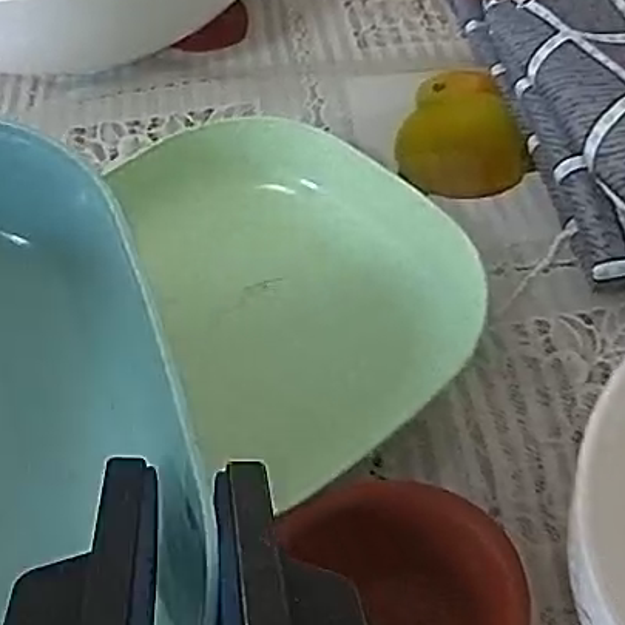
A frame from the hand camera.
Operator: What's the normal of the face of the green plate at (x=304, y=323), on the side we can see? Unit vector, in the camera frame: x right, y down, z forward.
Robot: x=-0.08, y=-0.61, z=-0.79
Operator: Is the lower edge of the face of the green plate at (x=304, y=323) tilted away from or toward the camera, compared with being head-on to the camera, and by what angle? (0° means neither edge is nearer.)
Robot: toward by 37 degrees
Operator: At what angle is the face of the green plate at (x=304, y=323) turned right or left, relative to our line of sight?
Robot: left by 6 degrees
